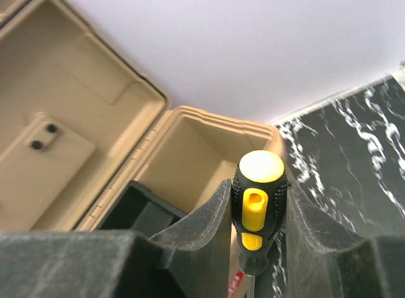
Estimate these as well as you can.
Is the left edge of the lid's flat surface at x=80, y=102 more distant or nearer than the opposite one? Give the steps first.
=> Normal (right, down, forward): (0.68, 0.17, -0.71)
Result: nearer
